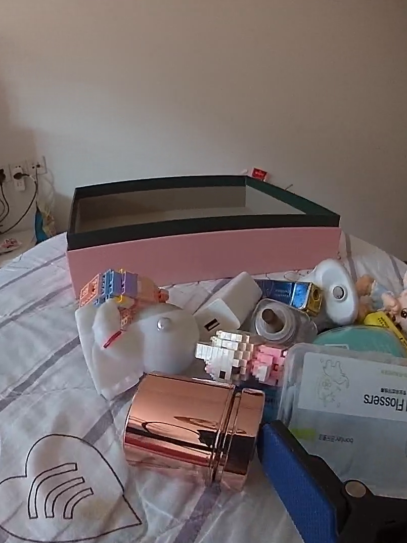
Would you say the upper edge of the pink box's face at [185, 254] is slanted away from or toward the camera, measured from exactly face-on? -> Toward.
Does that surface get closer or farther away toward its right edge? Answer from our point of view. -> Farther away.
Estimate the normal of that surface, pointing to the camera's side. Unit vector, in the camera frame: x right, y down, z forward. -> x=0.36, y=0.42, z=-0.84
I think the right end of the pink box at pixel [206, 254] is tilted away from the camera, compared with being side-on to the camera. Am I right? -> Yes.
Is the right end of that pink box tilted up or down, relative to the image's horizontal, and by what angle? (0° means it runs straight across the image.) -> Up by 4 deg.
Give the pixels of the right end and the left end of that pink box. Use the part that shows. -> [342, 249] and [68, 268]
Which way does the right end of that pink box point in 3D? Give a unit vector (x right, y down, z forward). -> x=0.93, y=-0.09, z=0.34
